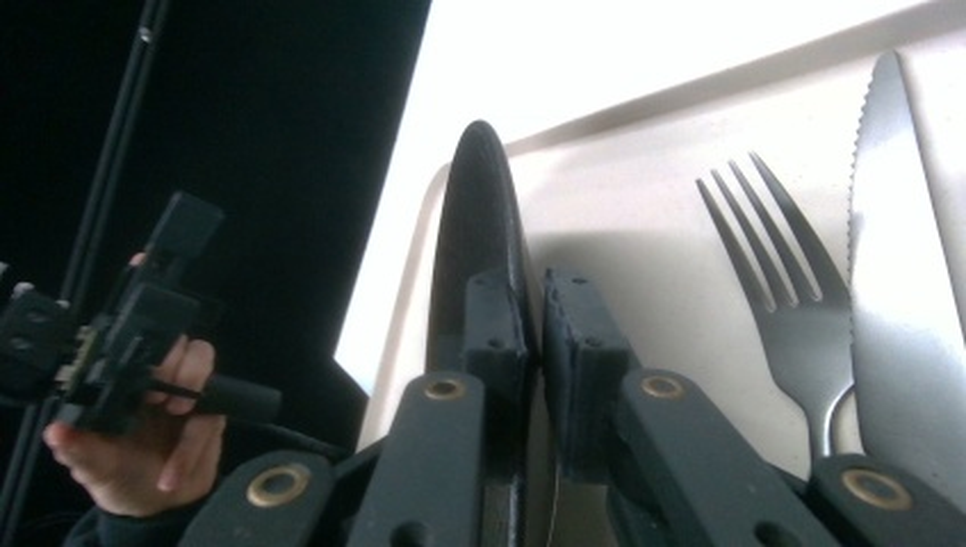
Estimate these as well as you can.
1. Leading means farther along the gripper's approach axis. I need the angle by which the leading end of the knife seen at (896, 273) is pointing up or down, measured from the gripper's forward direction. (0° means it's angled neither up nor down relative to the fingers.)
up by 58°
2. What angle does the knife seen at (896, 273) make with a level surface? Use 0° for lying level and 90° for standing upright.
1°
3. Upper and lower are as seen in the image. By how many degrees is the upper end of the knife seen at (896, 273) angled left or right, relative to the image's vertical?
left by 4°
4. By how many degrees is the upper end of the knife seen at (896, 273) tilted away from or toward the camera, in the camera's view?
away by 18°
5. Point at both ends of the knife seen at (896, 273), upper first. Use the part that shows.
(881, 55) and (913, 499)
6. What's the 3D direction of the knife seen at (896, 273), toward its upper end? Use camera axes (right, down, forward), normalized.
(0.14, -0.96, 0.24)
